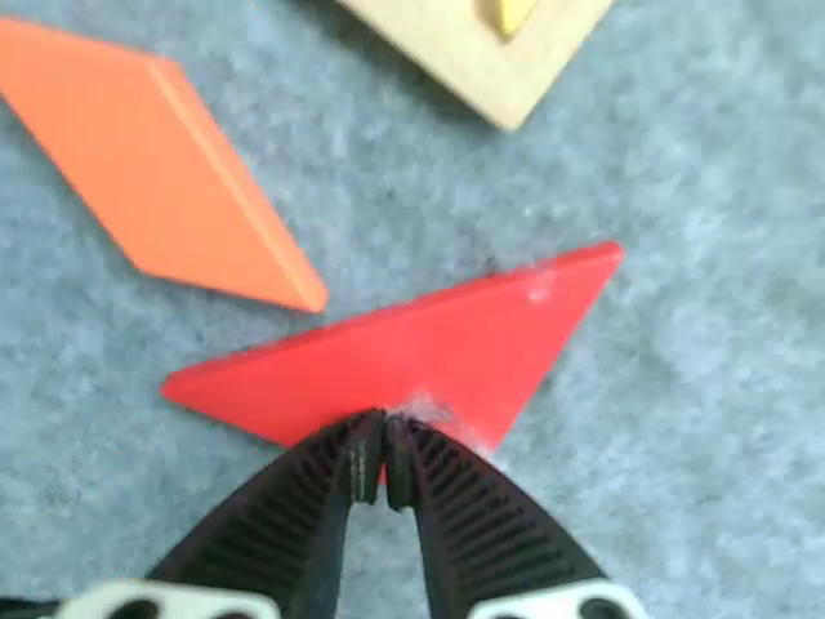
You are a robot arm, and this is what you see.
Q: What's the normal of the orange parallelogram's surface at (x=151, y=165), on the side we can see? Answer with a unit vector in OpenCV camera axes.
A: x=-0.07, y=0.40, z=-0.92
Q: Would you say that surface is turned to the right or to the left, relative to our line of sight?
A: Left
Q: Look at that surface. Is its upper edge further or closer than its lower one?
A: Closer
